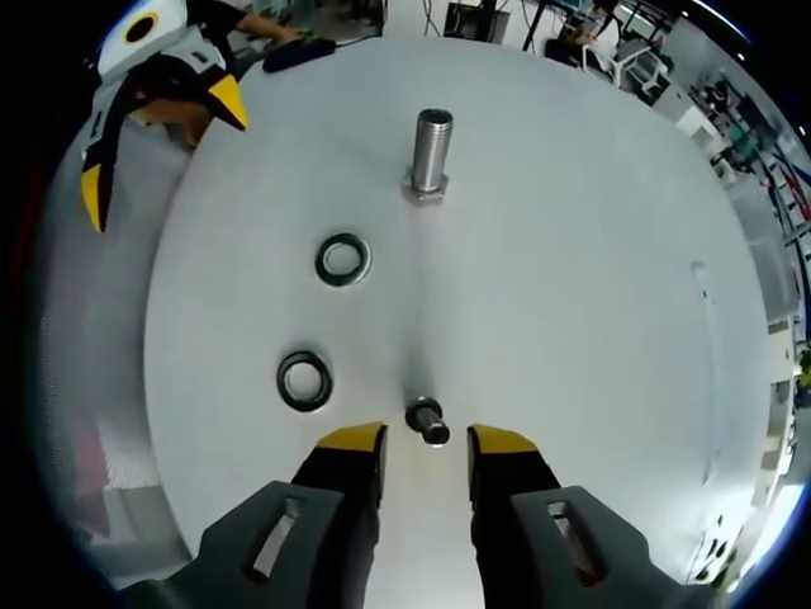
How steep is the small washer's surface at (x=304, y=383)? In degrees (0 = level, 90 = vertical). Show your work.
Normal (right, down, forward): x=0.02, y=-0.27, z=-0.96
Up: x=0.03, y=-0.27, z=-0.96
Result: 1 degree
